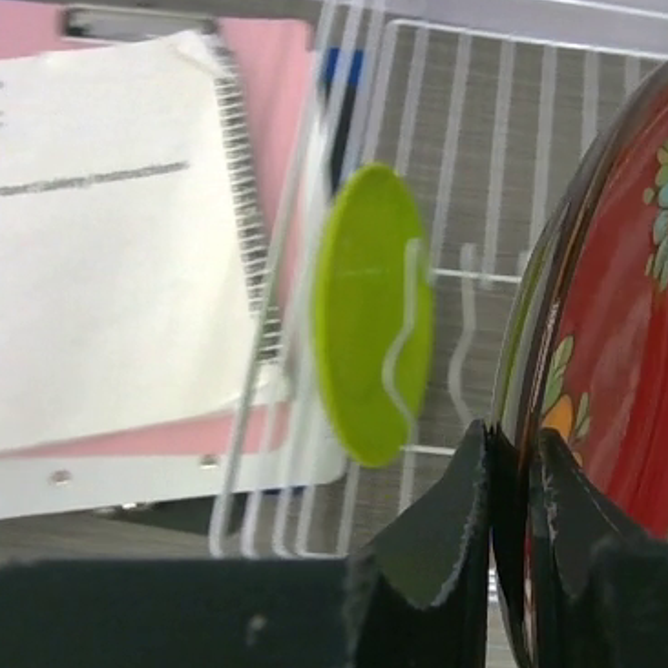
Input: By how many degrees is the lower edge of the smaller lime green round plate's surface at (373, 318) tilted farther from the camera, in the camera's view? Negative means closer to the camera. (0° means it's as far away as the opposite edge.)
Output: -1
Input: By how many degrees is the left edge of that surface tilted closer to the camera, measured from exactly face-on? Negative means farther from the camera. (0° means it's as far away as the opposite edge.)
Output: 67
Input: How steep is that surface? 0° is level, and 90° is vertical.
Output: 71 deg.
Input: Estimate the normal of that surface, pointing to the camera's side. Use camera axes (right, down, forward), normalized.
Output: [0.90, 0.00, -0.44]
